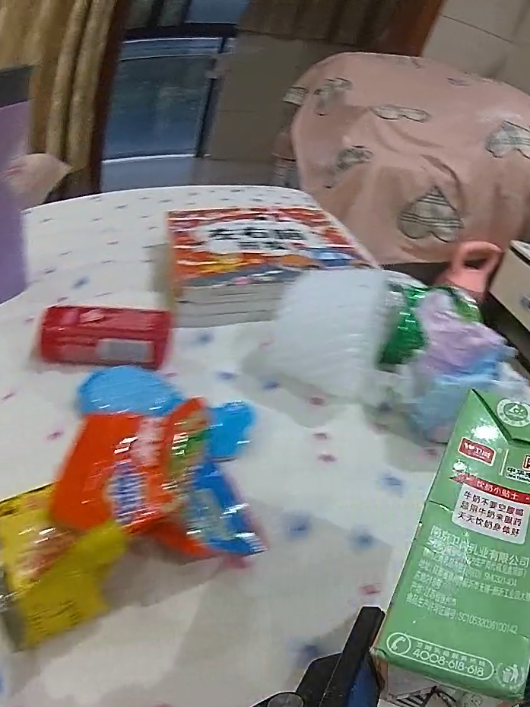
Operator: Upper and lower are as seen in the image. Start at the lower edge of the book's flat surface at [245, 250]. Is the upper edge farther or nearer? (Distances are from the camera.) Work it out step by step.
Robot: Normal (right, down, forward): [0.11, -0.81, -0.57]
Result: farther
